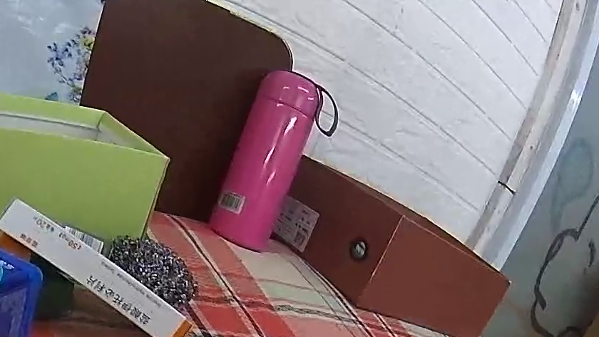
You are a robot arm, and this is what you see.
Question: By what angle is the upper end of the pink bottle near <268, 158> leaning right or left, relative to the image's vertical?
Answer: 20° right.

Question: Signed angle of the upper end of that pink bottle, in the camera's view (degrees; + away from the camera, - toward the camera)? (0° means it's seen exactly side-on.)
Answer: 7

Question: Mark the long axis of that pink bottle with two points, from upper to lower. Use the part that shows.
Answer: <298, 74> and <236, 243>

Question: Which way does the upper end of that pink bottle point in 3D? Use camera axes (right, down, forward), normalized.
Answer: (0.37, -0.92, 0.13)

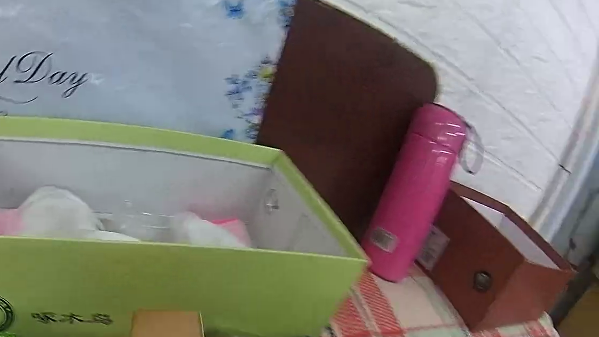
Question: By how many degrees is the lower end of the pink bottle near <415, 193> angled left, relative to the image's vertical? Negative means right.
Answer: 22

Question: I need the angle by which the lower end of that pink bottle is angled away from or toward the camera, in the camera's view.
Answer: 1° away.

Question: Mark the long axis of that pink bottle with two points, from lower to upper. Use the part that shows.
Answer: <377, 276> and <445, 107>

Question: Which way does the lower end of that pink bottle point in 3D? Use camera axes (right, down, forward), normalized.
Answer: (-0.35, 0.93, 0.08)

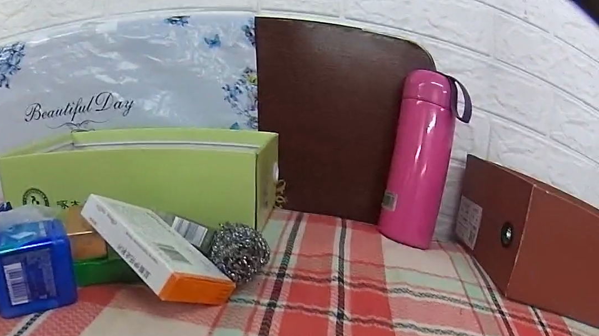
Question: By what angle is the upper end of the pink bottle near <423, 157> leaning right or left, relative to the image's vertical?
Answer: 14° right.

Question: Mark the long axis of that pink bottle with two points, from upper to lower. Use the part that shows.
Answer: <440, 72> and <398, 242>

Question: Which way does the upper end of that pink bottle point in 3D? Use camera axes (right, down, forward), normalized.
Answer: (0.27, -0.96, 0.00)

